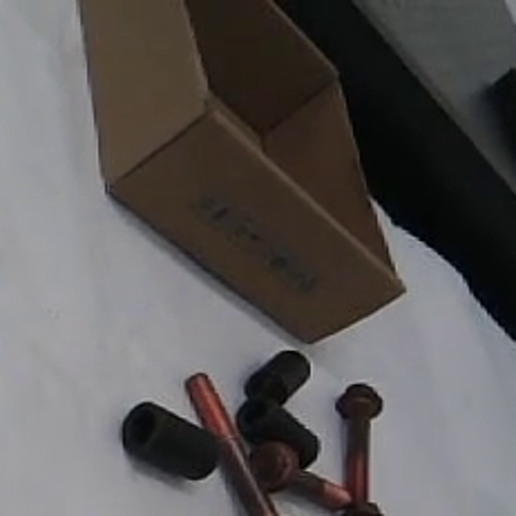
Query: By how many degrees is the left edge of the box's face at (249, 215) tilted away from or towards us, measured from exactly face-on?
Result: 6° towards us
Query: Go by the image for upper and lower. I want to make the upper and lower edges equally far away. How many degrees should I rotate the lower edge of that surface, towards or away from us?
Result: turn it 39° towards us
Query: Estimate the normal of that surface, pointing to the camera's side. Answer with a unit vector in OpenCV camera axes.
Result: x=0.08, y=0.65, z=-0.75
